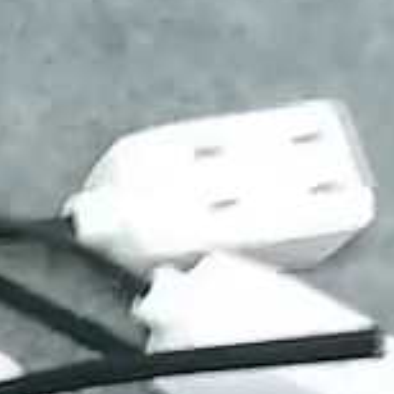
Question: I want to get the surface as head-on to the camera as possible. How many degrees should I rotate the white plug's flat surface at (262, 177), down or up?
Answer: turn it down by 32 degrees

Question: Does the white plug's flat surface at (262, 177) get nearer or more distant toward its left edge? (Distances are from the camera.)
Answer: nearer

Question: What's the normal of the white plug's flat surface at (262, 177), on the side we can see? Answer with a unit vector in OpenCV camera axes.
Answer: [0.39, -0.48, -0.79]

